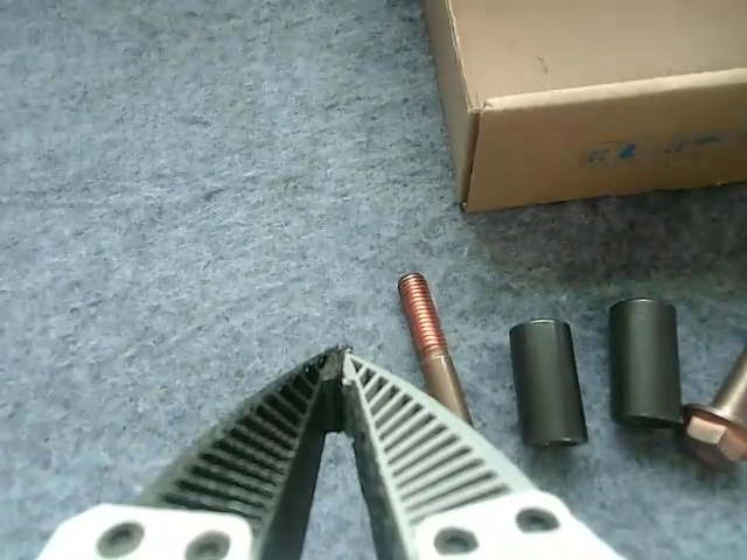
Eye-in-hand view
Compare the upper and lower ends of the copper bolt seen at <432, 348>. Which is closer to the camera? Lower.
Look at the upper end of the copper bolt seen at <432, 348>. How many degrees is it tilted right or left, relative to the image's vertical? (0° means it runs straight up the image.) 19 degrees left.
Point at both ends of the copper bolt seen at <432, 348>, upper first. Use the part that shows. <406, 274> and <459, 426>
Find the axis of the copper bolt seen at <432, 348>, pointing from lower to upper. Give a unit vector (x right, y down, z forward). [-0.26, -0.84, 0.47]
